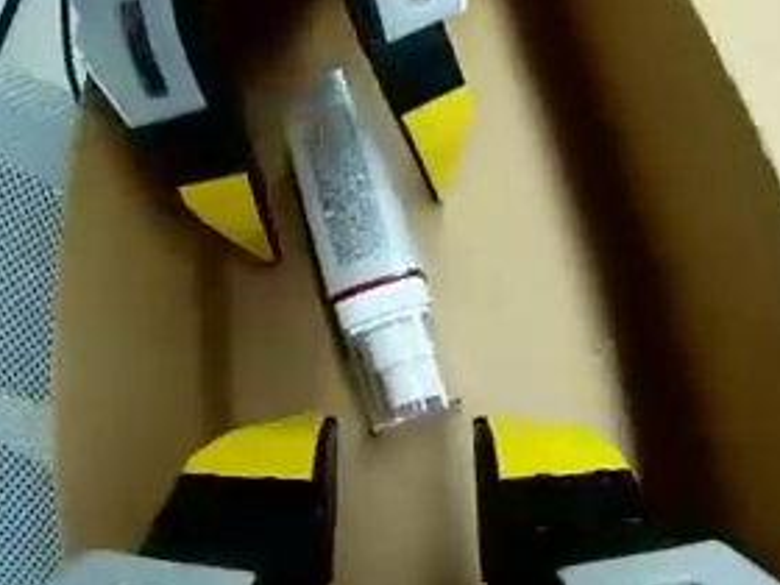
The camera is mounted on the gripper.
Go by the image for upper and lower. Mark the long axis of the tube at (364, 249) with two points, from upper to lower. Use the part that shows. (316, 75) and (415, 422)
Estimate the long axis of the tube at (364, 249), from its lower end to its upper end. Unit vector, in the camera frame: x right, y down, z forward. [-0.28, -0.93, 0.23]
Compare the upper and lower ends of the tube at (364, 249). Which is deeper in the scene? upper
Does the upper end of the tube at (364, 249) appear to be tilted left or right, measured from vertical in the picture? left
